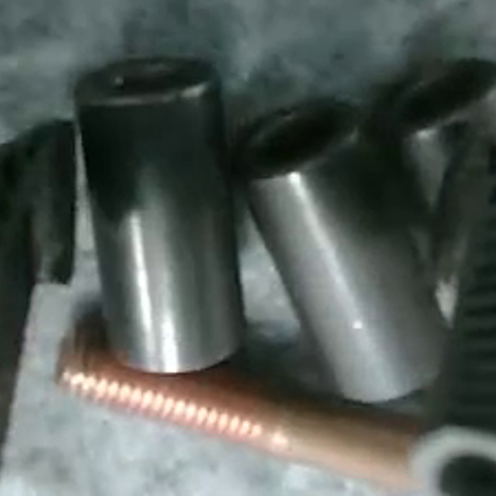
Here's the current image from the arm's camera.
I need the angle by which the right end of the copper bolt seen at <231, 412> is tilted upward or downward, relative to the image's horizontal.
13 degrees downward

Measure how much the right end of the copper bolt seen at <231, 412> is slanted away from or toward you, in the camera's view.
11 degrees away from me

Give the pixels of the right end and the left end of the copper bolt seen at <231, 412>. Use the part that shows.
<416, 455> and <55, 371>

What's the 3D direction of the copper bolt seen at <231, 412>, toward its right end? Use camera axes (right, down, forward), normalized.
(0.96, 0.21, 0.17)

